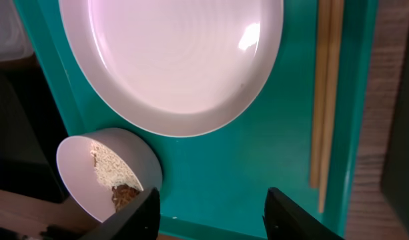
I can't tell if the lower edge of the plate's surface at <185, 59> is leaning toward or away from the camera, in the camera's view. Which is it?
Away.
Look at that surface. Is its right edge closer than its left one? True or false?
True.
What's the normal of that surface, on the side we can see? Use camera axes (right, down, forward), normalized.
(-0.36, 0.39, -0.85)
